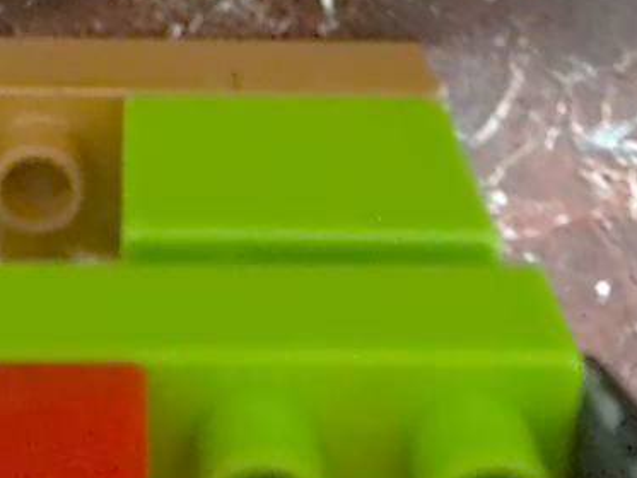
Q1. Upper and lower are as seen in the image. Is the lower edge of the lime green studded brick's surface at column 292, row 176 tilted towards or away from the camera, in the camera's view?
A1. towards

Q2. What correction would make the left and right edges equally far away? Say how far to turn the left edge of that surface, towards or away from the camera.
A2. turn it away from the camera by 7°

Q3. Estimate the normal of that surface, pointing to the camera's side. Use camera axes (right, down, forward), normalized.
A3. x=0.08, y=-0.75, z=-0.66

